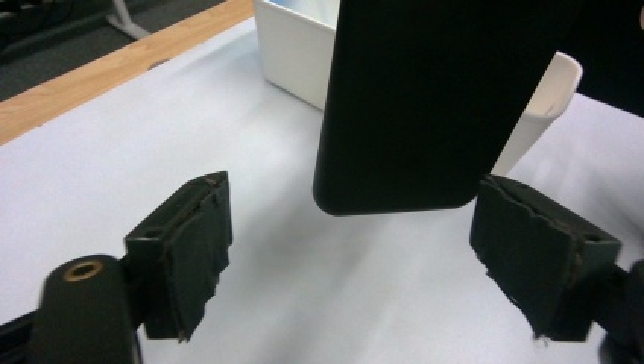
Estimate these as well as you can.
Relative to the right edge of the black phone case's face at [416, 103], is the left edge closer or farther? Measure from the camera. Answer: Closer
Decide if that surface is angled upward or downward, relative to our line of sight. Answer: Down
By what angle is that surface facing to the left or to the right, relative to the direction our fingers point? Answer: 12° right
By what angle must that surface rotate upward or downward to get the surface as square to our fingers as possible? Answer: Turn it 20° up
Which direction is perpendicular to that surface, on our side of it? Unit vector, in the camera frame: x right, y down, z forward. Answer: x=0.19, y=0.60, z=-0.77
